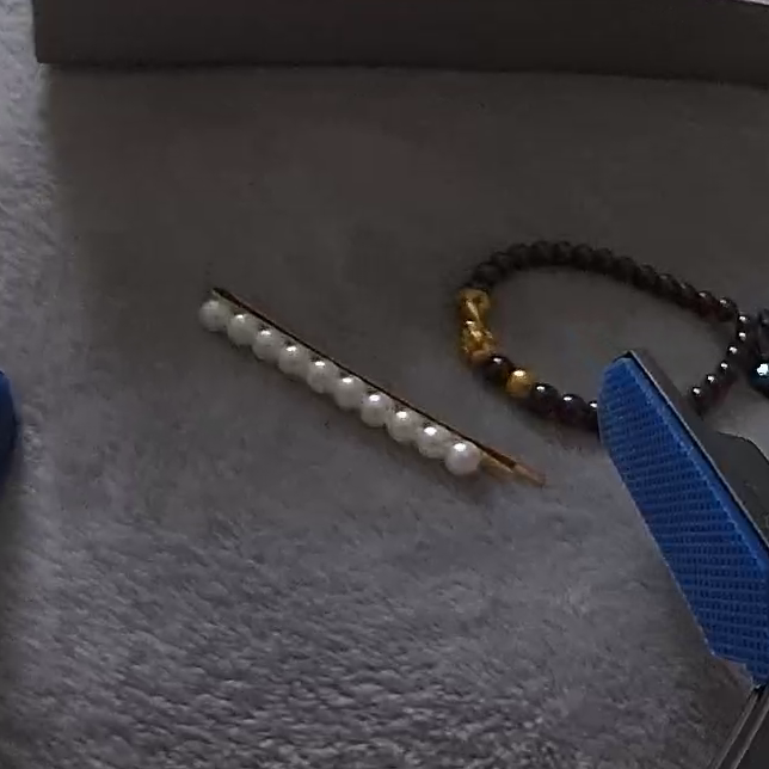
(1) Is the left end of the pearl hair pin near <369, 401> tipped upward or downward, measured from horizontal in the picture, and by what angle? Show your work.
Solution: Ends: left <204, 301>; right <538, 493>
Result: up by 30°
